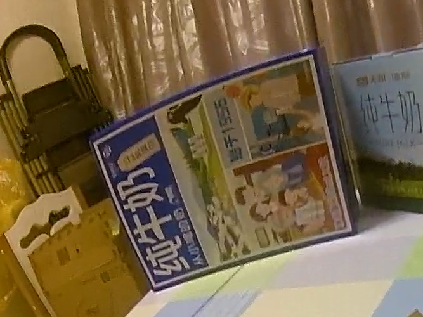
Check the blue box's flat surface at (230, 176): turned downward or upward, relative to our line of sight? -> down
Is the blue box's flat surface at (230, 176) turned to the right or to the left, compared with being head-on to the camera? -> left
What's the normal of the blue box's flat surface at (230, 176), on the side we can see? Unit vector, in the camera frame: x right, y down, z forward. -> [-0.30, 0.24, -0.92]
